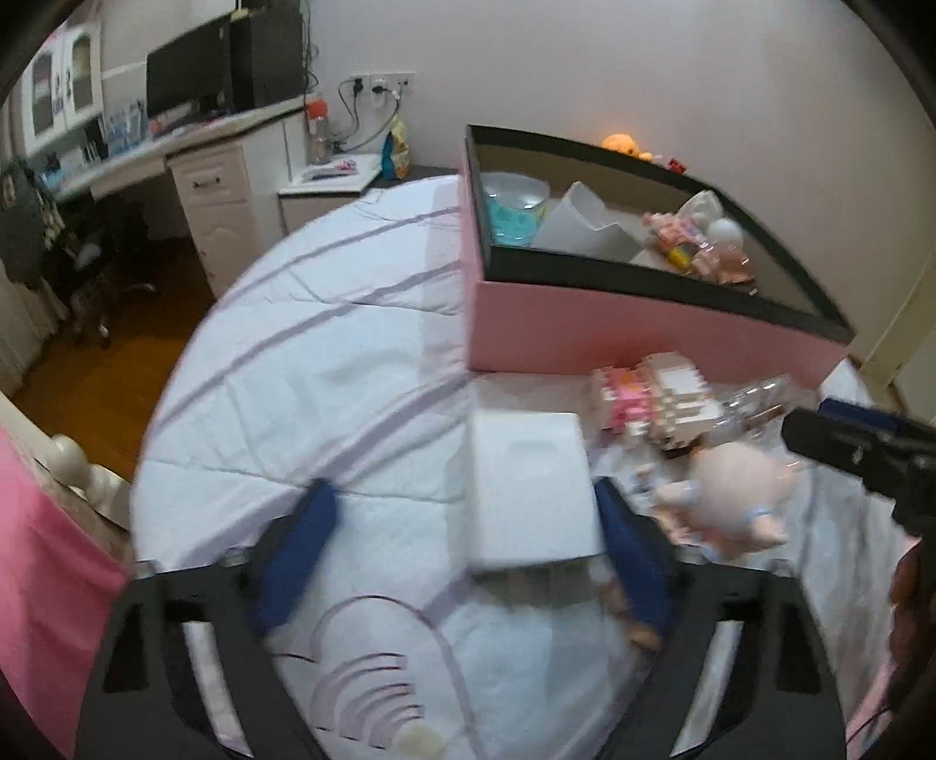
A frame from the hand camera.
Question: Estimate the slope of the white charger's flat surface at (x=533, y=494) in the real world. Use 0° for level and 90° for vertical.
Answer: 1°.

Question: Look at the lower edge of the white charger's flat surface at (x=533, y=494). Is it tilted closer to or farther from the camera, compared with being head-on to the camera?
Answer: Closer.

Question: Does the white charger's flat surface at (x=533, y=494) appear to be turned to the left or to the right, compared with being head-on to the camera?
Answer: Right.

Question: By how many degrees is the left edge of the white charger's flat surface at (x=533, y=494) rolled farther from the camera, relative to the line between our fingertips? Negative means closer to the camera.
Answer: -4

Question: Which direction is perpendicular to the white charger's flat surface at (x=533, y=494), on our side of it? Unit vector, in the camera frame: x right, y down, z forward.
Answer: [0.10, -0.63, -0.77]

